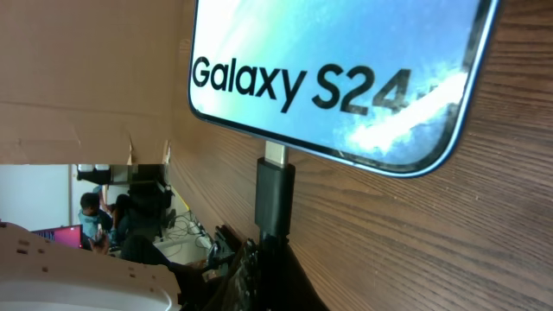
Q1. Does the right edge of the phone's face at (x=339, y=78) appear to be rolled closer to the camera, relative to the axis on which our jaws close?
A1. yep

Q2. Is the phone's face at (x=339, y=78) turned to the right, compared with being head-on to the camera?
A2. nope

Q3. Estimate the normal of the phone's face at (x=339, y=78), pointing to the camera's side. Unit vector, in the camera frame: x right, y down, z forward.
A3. (-0.62, 0.05, -0.78)

